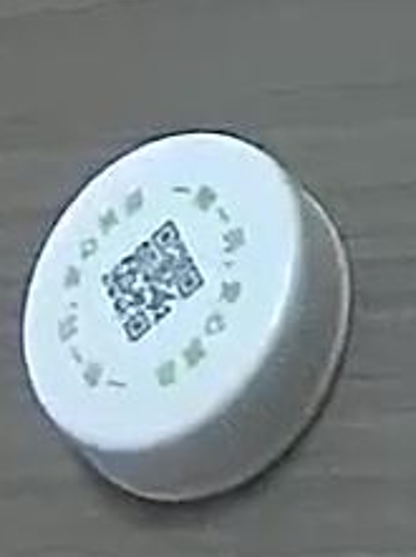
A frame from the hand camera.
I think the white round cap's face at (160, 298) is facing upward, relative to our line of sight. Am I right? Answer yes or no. yes
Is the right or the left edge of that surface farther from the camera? left
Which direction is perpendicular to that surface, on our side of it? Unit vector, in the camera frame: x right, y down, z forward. [-0.48, -0.45, -0.75]
